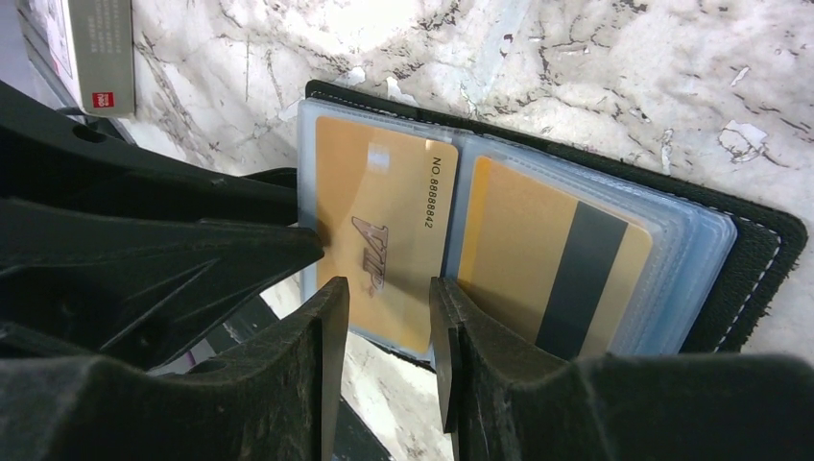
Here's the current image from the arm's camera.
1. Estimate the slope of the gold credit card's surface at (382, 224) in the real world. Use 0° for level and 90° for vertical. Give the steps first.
Normal (right, down, forward): (-0.51, 0.34, -0.79)
Up: (-0.65, 0.31, -0.69)
Result: 10 degrees.
